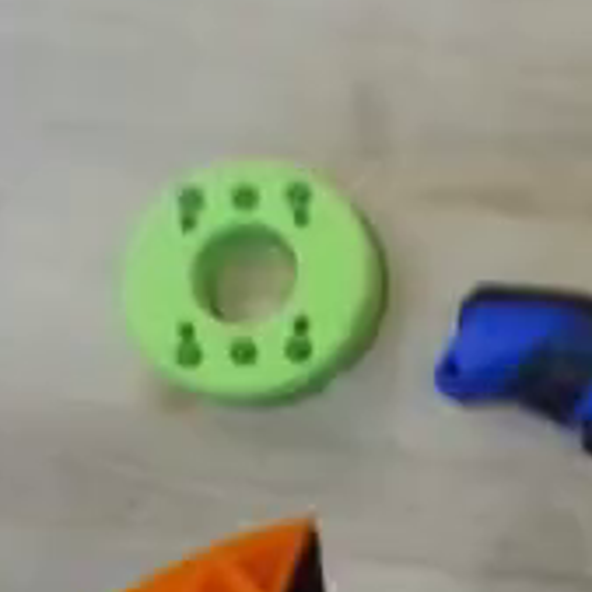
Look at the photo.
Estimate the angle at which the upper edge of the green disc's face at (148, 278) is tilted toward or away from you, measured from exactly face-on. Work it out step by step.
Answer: Normal (right, down, forward): x=-0.28, y=-0.32, z=-0.91
Result: away from me by 20°
